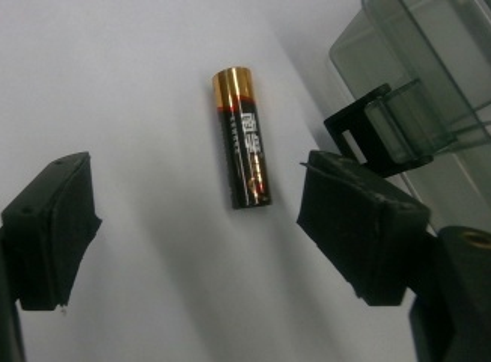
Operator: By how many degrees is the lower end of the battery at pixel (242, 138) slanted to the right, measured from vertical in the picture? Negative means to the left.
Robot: 9
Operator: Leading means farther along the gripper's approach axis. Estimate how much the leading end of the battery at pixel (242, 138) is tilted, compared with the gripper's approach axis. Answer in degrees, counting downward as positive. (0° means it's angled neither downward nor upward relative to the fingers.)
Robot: -68
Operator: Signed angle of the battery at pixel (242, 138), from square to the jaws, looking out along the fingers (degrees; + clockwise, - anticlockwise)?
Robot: -8
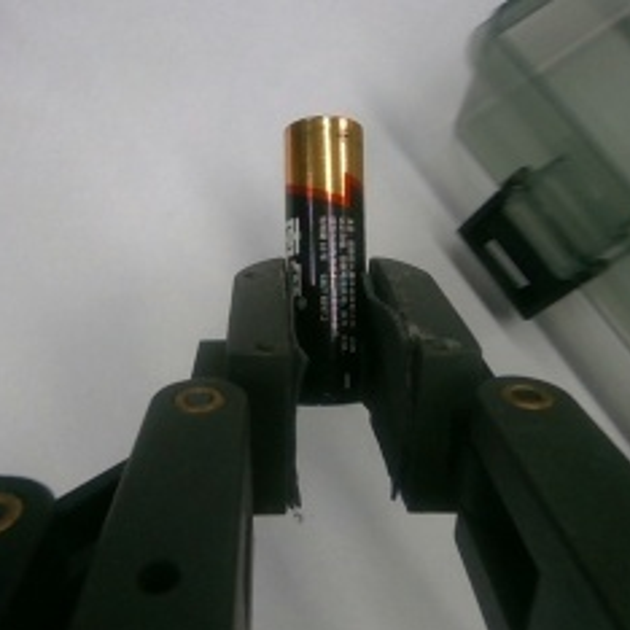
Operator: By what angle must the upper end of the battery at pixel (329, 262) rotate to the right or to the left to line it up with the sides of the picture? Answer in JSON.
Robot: {"turn": "right", "degrees": 2}
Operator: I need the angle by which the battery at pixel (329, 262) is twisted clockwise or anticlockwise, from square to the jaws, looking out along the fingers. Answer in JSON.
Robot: {"direction": "anticlockwise", "degrees": 3}
